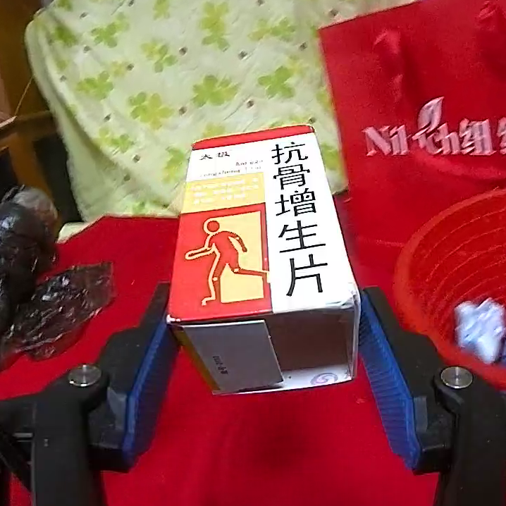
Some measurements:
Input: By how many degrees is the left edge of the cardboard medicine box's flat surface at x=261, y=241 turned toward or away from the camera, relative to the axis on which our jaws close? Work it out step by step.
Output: Normal (right, down, forward): (-0.18, -0.64, -0.75)
Line between the fingertips: (1.00, 0.00, -0.02)
Result: 9 degrees away from the camera
